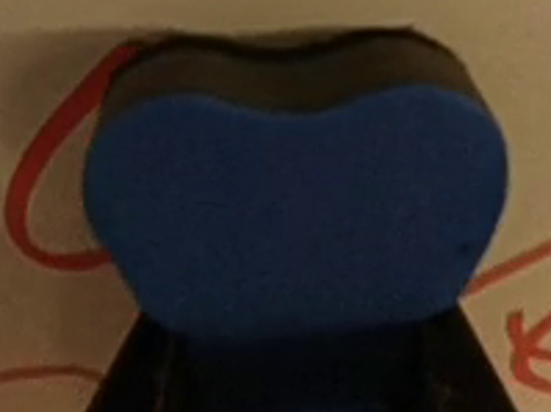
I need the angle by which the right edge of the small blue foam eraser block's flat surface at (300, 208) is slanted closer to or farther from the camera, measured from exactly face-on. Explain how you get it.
Normal (right, down, forward): x=0.02, y=0.46, z=-0.89
Result: farther by 3 degrees

